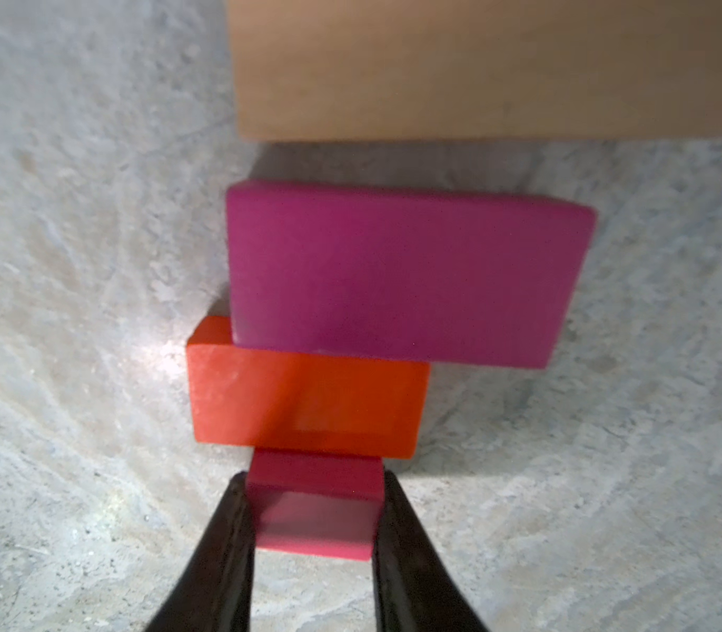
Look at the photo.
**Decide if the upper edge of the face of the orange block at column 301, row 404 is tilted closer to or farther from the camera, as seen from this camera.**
Closer.

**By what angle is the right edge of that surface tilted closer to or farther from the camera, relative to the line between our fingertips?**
1 degree closer.

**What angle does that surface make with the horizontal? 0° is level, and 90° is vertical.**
2 degrees.

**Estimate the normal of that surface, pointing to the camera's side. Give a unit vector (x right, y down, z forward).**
(0.11, 0.43, -0.90)

